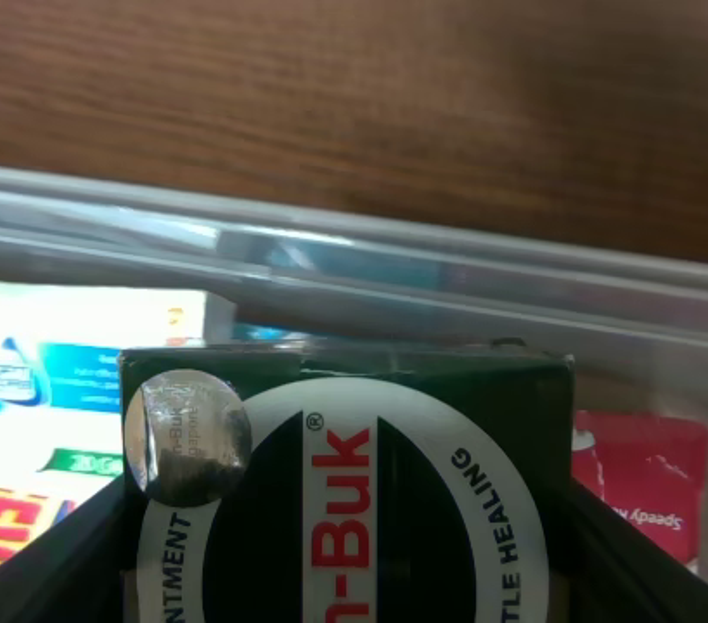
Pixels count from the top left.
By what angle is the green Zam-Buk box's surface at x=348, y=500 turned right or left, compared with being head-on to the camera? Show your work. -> Normal (right, down, forward): (0.03, -0.01, -1.00)
Result: 1 deg right
